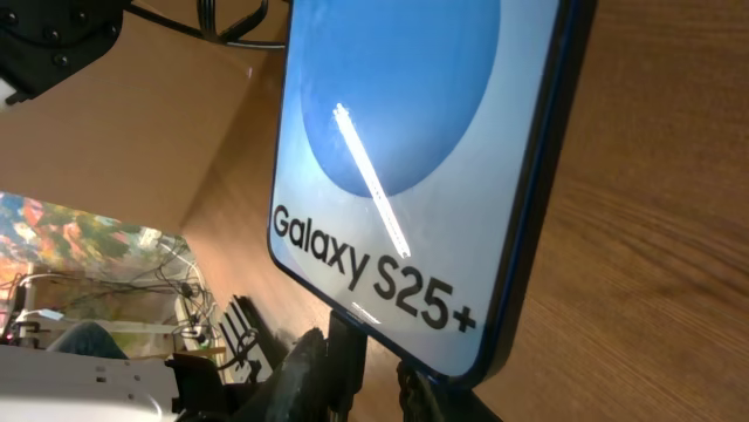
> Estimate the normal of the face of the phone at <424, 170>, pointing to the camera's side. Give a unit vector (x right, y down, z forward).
(-0.70, 0.01, -0.72)
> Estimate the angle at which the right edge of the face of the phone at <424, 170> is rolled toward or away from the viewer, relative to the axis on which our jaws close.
toward the viewer by 44°
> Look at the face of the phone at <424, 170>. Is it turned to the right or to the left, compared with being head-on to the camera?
to the left
